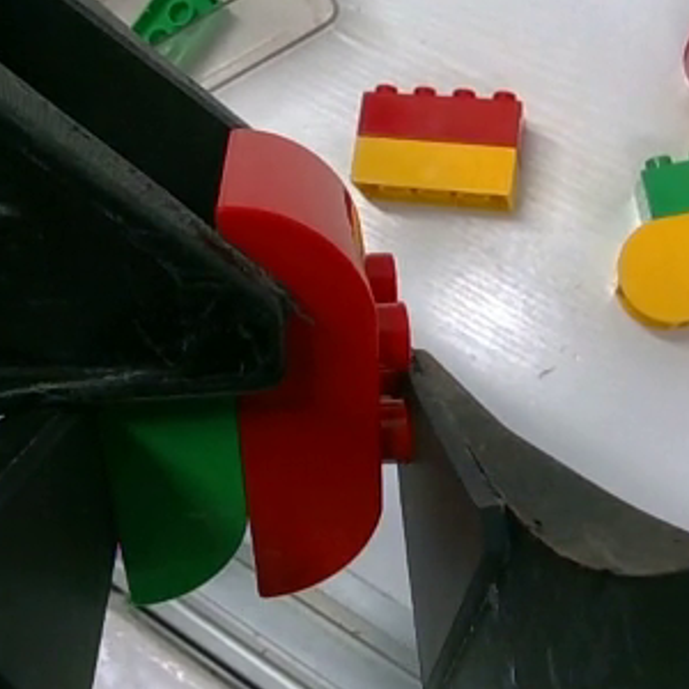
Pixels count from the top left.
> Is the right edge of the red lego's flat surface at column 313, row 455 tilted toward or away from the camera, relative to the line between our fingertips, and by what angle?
away by 4 degrees
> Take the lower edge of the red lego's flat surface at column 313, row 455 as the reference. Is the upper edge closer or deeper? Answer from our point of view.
closer
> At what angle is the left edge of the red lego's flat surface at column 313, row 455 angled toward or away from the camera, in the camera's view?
toward by 6 degrees
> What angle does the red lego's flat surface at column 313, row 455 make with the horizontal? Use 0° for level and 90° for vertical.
40 degrees
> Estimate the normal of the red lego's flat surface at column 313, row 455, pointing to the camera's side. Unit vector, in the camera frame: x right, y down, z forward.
[0.11, 0.49, -0.86]
